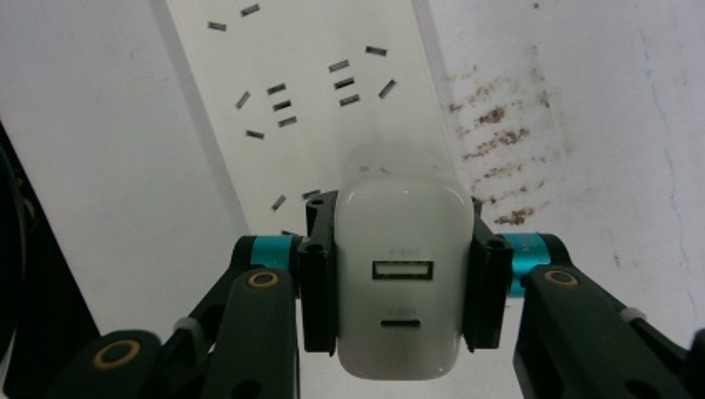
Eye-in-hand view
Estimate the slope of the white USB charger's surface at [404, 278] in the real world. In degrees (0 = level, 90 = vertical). 8°.
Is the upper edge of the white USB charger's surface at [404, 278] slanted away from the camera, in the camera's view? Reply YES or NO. NO
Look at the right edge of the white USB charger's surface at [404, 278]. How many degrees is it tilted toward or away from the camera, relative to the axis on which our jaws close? 2° toward.
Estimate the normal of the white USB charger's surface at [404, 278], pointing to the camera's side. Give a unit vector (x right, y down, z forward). (-0.03, 0.27, -0.96)
